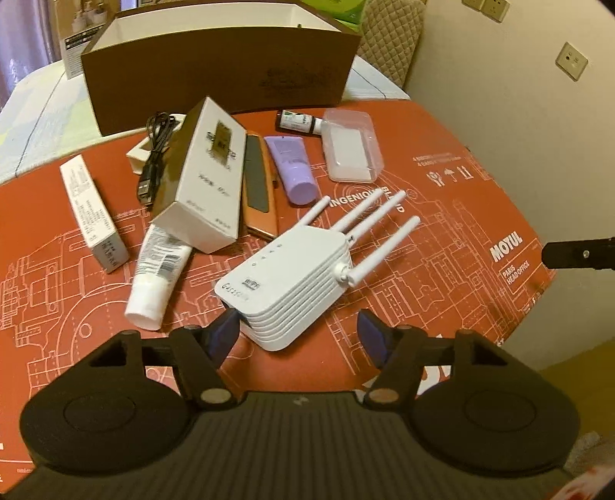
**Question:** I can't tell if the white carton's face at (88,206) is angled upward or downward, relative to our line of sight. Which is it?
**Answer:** Up.

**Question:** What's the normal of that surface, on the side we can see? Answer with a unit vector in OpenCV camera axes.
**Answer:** (0.18, -0.53, -0.83)

